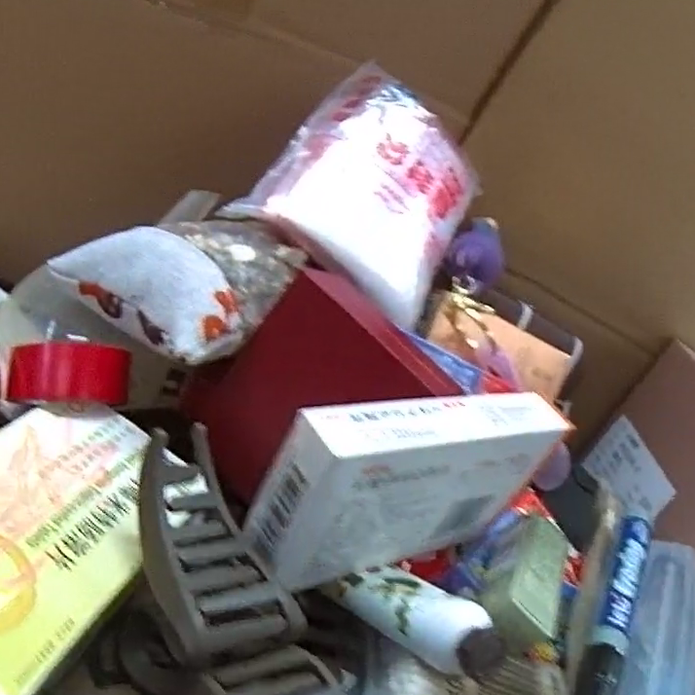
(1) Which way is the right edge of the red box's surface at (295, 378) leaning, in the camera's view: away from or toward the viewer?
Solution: Toward
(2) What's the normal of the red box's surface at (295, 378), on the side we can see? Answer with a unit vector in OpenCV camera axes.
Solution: [-0.44, -0.01, -0.90]
